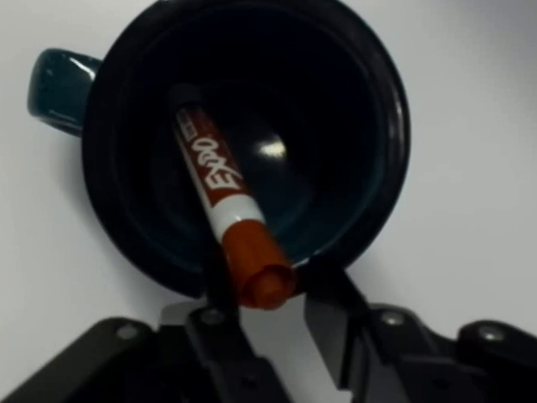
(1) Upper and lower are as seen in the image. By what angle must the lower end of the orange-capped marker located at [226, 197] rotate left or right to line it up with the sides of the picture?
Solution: turn it 25 deg left
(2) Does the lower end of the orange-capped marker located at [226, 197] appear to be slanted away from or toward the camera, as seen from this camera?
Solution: toward
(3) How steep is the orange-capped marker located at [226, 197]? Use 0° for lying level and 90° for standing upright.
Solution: 48 deg
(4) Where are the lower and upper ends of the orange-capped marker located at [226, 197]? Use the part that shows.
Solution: [277, 308] and [174, 87]
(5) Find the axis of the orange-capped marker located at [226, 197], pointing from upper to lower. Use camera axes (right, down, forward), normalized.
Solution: (0.33, 0.61, -0.72)
